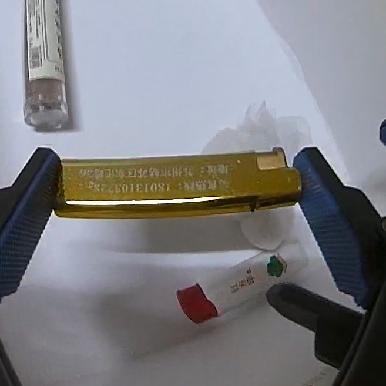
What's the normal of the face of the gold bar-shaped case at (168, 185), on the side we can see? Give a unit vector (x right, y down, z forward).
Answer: (0.00, -0.26, -0.97)
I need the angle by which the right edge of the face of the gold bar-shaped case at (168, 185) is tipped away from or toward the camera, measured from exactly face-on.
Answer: 4° toward.
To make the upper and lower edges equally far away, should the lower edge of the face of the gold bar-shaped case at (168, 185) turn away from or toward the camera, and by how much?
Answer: Turn it 16° away from the camera.
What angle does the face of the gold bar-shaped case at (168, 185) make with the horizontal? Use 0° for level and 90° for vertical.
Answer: 16°.
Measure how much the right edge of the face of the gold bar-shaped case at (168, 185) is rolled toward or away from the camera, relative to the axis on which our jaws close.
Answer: 4° toward.
